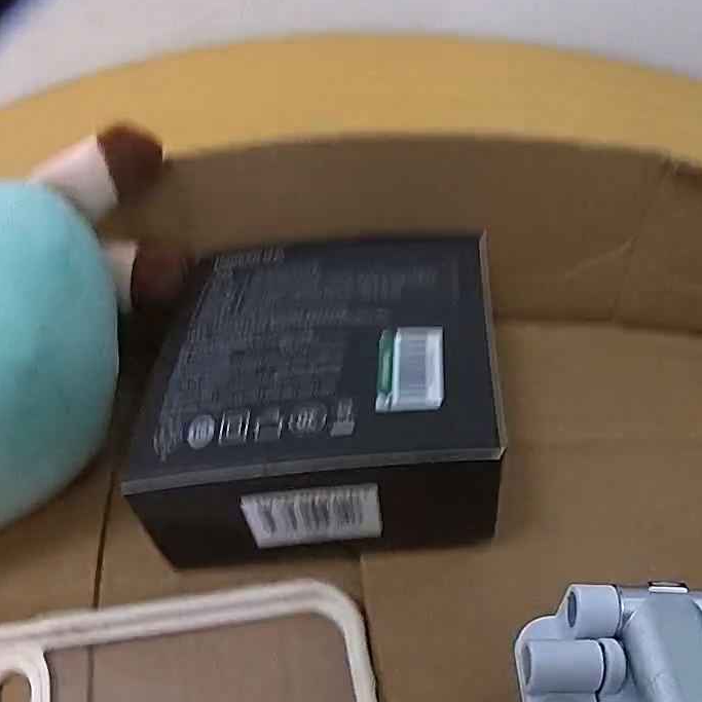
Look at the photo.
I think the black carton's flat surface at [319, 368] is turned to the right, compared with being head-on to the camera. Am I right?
no
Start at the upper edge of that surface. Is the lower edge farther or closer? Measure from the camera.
closer
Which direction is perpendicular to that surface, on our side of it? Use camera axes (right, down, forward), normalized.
(-0.08, -0.73, -0.68)
